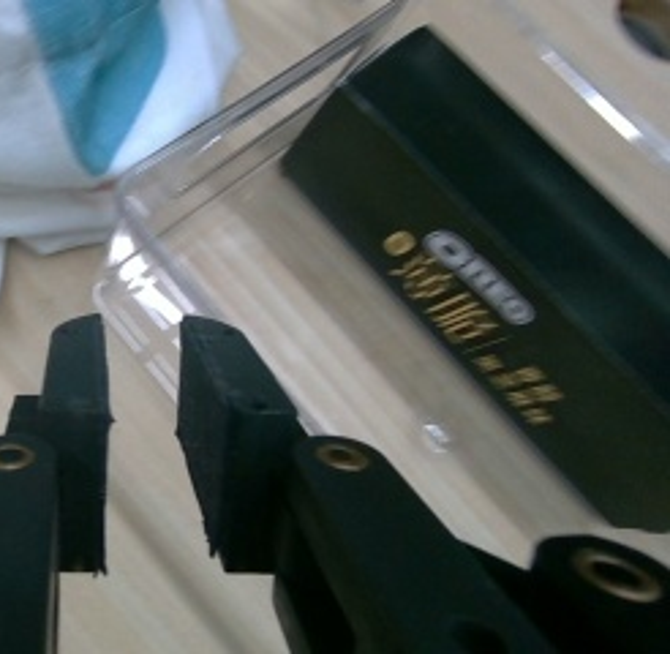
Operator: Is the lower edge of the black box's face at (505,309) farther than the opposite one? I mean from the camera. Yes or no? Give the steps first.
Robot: Normal (right, down, forward): (-0.62, 0.57, -0.54)
Result: Yes.
